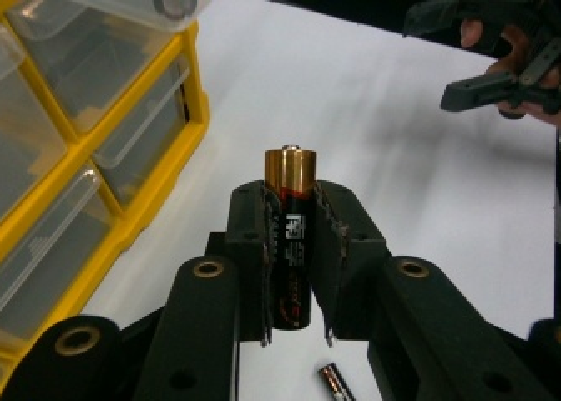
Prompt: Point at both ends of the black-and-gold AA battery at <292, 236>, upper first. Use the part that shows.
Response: <294, 146> and <290, 330>

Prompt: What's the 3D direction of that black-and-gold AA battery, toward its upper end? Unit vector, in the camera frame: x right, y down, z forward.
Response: x=0.02, y=-0.99, z=-0.13

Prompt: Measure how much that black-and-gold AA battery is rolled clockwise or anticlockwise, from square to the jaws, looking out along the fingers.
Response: 0 deg

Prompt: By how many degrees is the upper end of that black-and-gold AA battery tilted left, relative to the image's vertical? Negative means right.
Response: -1

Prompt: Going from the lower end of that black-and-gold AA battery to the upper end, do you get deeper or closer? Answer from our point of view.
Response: closer

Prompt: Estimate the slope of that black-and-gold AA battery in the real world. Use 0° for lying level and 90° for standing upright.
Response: 38 deg

